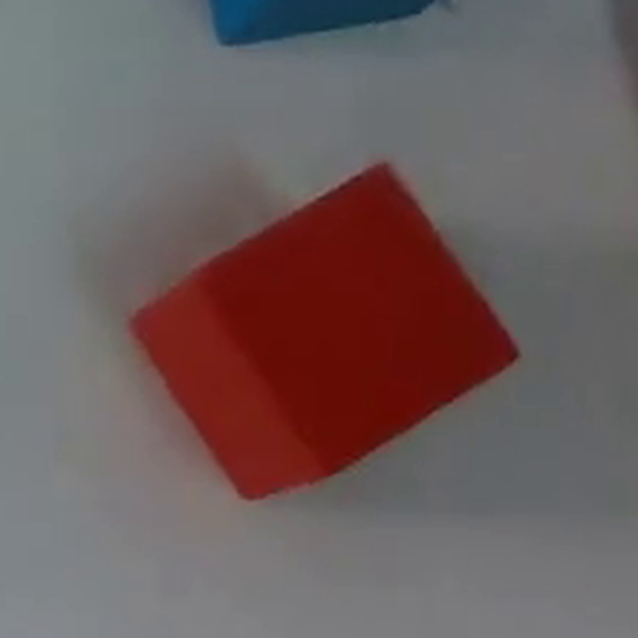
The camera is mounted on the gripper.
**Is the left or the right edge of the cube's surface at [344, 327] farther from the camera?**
Right.

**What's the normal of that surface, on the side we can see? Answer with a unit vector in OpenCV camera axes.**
x=0.35, y=-0.23, z=-0.91

